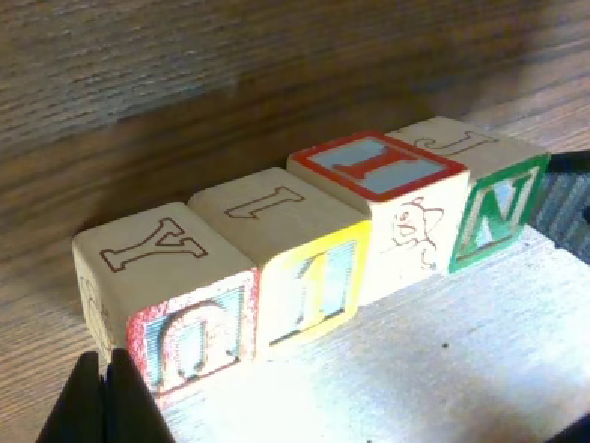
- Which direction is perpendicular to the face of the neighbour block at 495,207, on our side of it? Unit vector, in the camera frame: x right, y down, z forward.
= [0.66, 0.41, -0.63]
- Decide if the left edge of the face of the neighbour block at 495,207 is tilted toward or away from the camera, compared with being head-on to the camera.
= toward the camera
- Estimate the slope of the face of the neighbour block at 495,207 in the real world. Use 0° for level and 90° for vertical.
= 3 degrees
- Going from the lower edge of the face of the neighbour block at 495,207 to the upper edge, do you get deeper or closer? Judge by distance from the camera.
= closer
